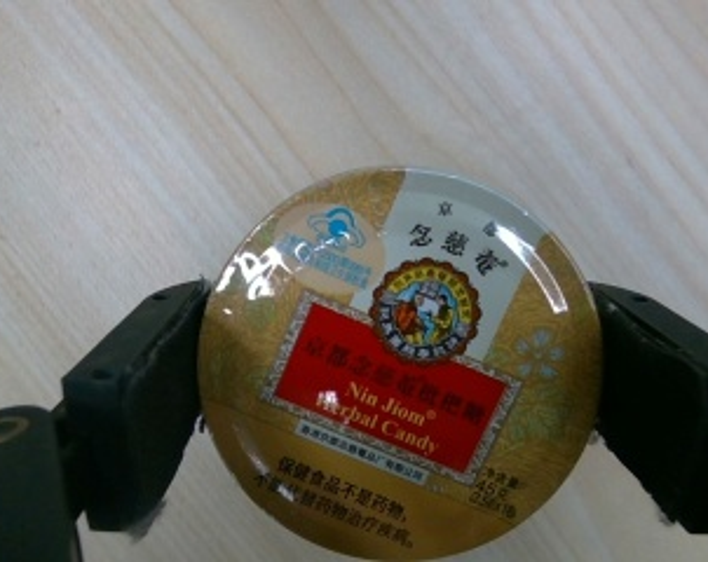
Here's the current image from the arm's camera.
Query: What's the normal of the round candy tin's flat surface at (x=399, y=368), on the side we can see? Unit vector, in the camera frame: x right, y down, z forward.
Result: [0.00, 0.12, -0.99]
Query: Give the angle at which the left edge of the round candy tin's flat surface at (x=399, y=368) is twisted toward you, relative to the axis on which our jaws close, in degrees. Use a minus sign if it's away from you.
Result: -1
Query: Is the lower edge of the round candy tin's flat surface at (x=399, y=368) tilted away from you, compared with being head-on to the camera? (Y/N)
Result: Y
